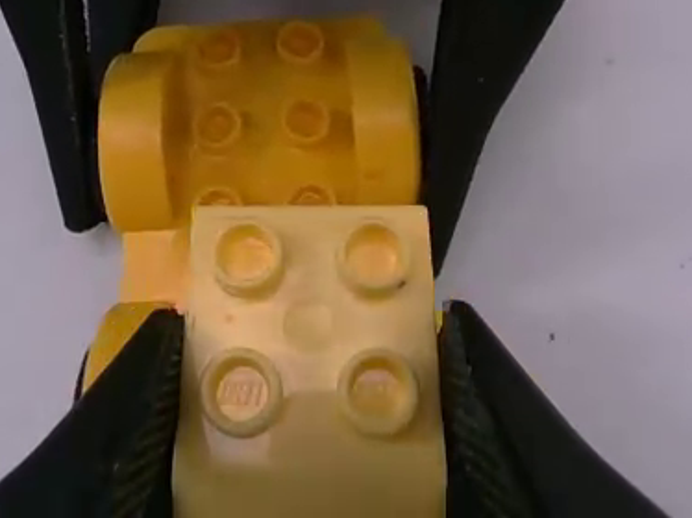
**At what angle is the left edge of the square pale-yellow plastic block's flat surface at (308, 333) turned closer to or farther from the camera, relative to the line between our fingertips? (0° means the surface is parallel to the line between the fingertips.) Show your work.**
Normal (right, down, forward): (0.04, -0.26, -0.97)
Line between the fingertips: (1.00, -0.01, 0.04)
Result: 0 deg

